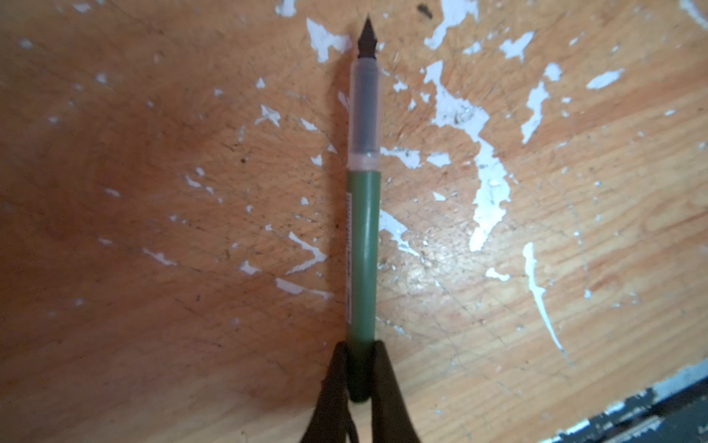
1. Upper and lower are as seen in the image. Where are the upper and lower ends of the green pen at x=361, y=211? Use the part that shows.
x=362, y=17 and x=361, y=402
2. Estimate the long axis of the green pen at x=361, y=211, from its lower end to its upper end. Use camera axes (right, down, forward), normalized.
(0.00, -0.99, -0.11)
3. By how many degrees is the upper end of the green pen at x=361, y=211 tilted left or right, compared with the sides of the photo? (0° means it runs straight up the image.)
0 degrees.
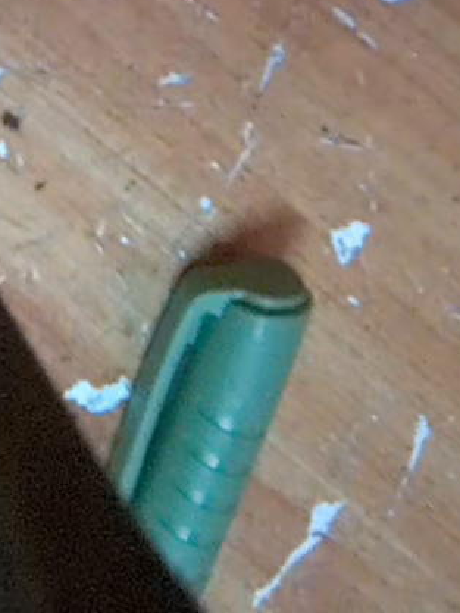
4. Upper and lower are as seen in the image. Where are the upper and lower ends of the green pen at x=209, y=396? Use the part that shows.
x=268, y=253 and x=145, y=551
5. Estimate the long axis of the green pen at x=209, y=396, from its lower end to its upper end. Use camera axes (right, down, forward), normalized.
(0.42, -0.79, -0.45)
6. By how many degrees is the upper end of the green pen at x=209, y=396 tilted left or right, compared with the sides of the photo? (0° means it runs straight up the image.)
23 degrees right.
